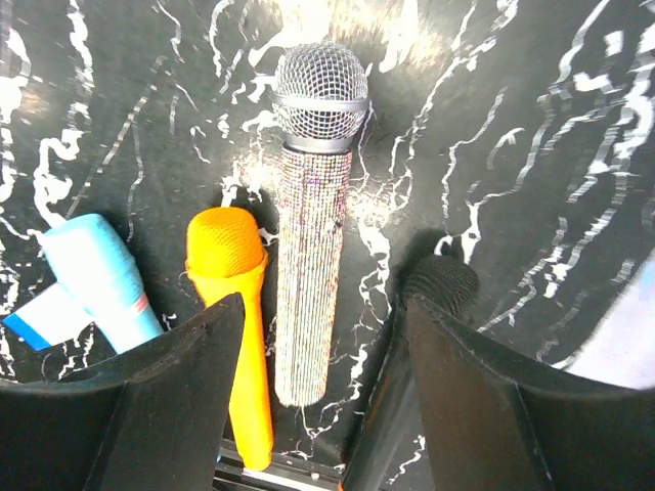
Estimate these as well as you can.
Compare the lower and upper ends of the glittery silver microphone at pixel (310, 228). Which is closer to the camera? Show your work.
Ends: lower (297, 408); upper (323, 41)
Axis, upper to lower (right, down, forward): x=-0.08, y=0.88, z=0.47
Result: The upper end

